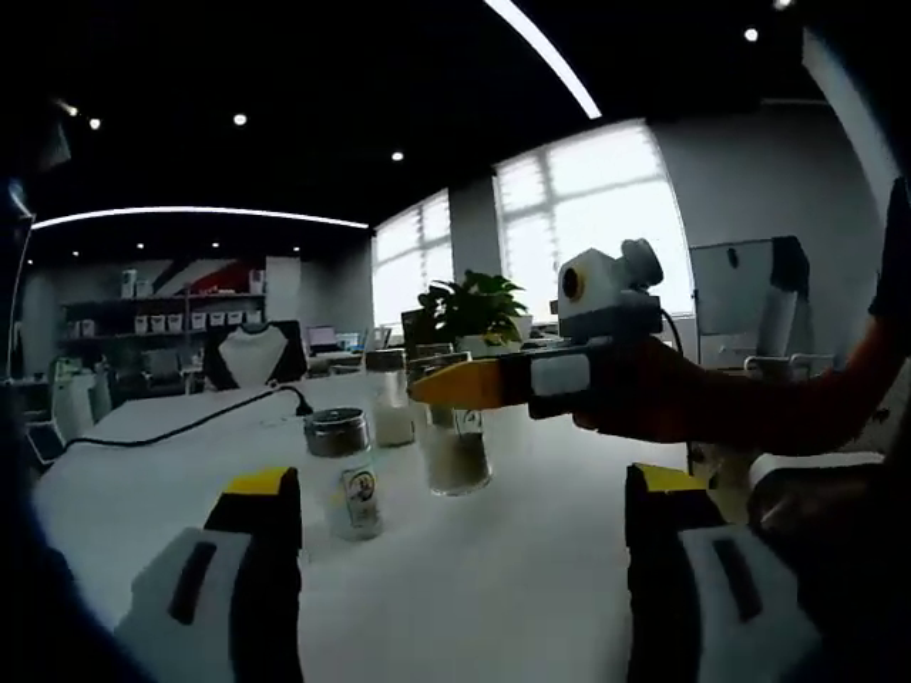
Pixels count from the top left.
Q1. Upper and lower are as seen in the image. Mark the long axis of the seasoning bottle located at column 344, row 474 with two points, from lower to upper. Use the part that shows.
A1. column 359, row 539 and column 333, row 408

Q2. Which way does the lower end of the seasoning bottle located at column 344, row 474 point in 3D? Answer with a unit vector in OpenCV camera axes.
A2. x=0.08, y=1.00, z=-0.03

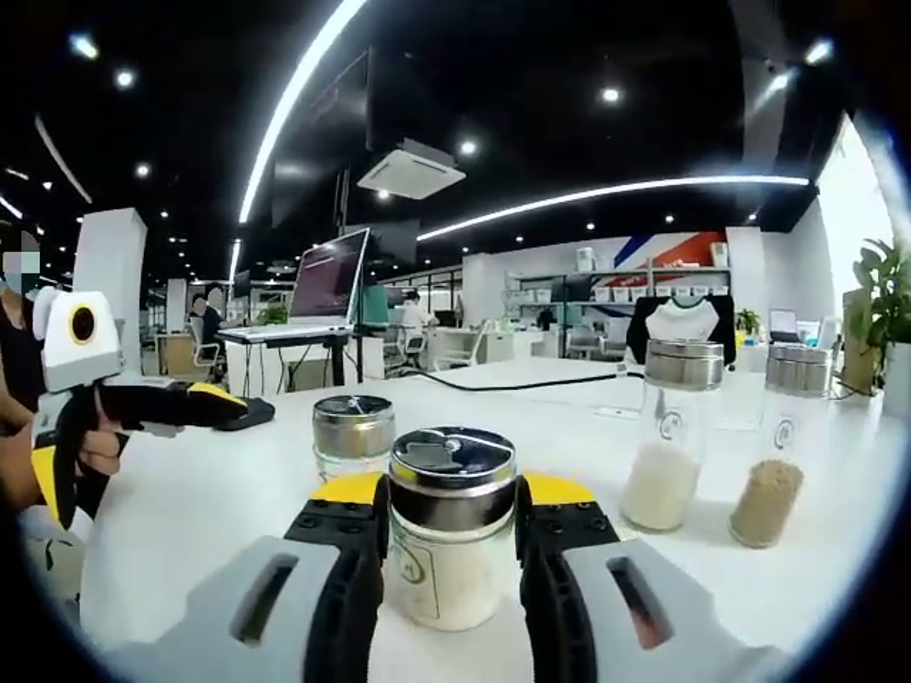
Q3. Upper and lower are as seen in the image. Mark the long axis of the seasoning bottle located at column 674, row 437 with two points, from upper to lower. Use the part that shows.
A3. column 684, row 341 and column 649, row 530

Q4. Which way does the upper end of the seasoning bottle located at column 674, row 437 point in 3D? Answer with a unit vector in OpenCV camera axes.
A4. x=-0.02, y=-1.00, z=-0.05

